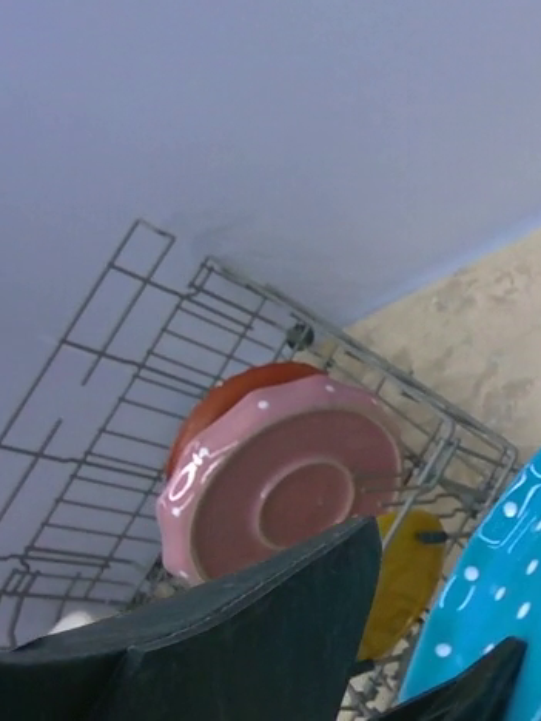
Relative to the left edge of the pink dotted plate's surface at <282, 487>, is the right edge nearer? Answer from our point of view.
no
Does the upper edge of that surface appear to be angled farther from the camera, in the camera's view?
no
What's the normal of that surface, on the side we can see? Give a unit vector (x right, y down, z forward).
x=0.39, y=0.34, z=-0.86
